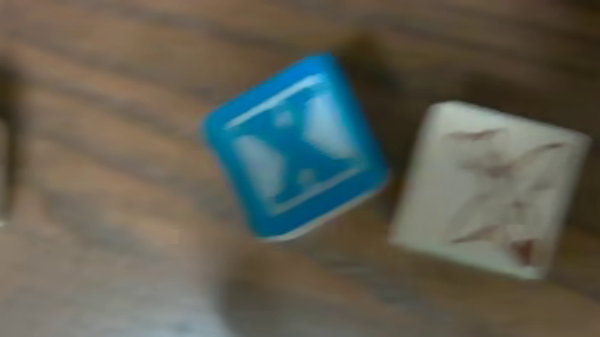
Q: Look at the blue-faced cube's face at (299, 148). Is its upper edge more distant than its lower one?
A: yes
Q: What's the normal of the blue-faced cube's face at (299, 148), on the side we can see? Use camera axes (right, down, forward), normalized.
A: [-0.10, -0.15, -0.98]
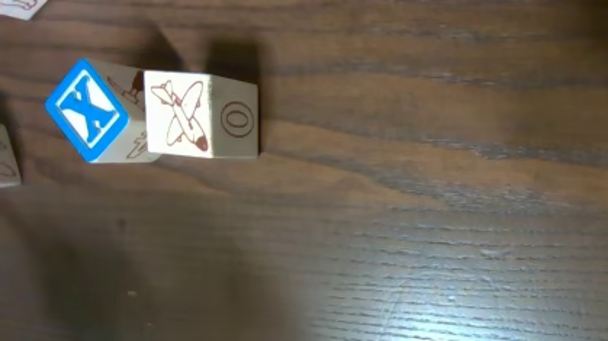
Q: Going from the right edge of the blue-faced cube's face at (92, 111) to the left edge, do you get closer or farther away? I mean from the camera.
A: farther away
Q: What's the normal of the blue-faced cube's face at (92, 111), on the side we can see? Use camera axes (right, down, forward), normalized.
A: [-0.50, 0.03, -0.86]
